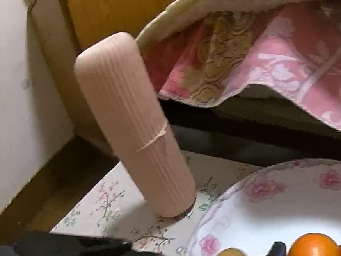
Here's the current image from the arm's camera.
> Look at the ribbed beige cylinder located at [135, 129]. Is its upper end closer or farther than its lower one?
closer
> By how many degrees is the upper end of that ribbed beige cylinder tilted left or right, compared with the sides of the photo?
left by 26°
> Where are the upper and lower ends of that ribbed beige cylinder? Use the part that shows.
[98, 42] and [182, 212]
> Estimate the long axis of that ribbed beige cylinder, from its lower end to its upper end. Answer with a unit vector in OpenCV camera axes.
(-0.39, -0.81, -0.43)
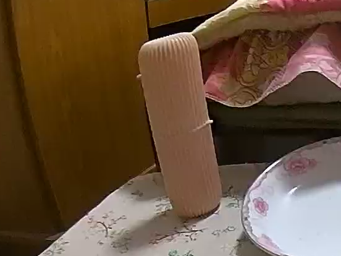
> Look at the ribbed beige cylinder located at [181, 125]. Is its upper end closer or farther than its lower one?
closer
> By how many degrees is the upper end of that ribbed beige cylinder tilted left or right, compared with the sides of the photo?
left by 10°
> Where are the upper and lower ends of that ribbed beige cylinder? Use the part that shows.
[168, 35] and [198, 215]
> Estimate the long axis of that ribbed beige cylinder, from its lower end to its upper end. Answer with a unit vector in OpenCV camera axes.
(-0.22, -0.94, -0.26)
